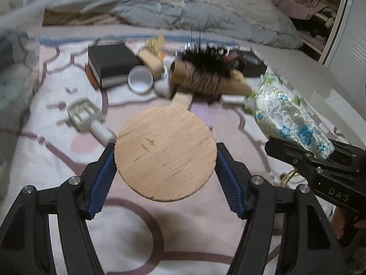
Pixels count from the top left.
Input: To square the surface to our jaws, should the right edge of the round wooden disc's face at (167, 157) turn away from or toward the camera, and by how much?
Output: turn it away from the camera by 1°
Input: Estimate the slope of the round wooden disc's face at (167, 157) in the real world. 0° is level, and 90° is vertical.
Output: 16°
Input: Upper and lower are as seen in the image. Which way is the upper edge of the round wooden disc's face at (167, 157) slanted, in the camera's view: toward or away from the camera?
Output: away from the camera
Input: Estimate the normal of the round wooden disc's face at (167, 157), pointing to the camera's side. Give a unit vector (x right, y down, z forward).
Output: (0.10, -0.41, -0.91)
